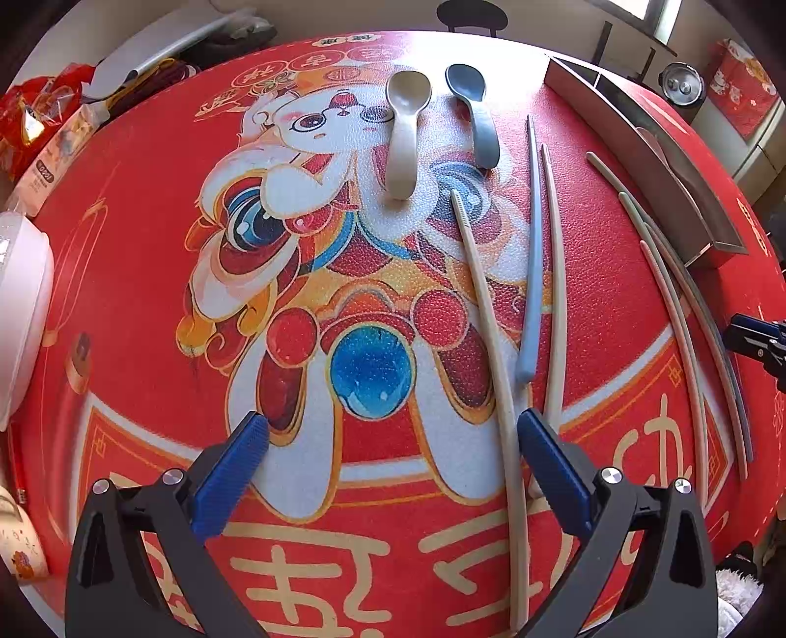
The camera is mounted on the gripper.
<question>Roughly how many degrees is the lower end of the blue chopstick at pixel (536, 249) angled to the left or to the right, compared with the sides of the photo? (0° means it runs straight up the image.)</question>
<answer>Left by 1°.</answer>
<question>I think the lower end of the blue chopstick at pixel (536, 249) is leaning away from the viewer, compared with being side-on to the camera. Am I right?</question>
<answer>No.</answer>
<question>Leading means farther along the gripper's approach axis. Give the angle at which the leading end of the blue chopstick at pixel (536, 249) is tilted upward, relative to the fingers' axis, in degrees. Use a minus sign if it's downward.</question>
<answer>54</answer>
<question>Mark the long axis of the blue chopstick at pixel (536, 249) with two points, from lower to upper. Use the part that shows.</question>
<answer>(523, 384) and (529, 115)</answer>
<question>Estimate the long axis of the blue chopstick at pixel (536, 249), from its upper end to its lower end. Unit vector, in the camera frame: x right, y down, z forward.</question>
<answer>x=-0.28, y=0.89, z=-0.37</answer>
